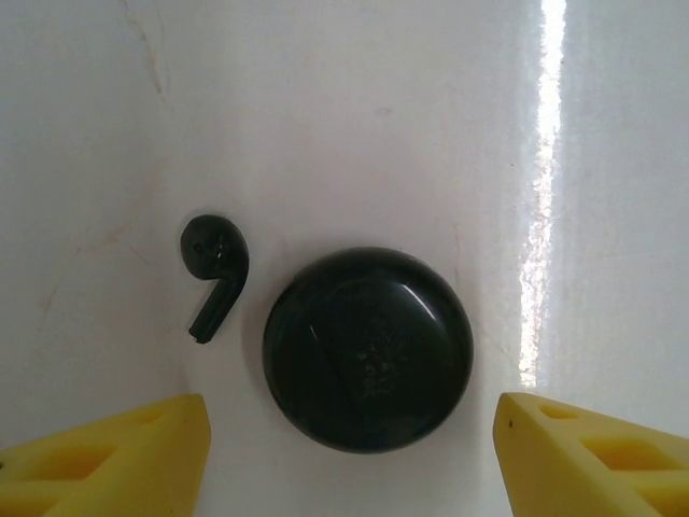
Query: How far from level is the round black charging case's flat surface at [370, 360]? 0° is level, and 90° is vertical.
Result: 7 degrees
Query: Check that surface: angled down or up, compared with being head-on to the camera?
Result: Down
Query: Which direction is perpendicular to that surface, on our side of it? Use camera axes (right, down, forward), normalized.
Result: [-0.04, 0.08, -1.00]
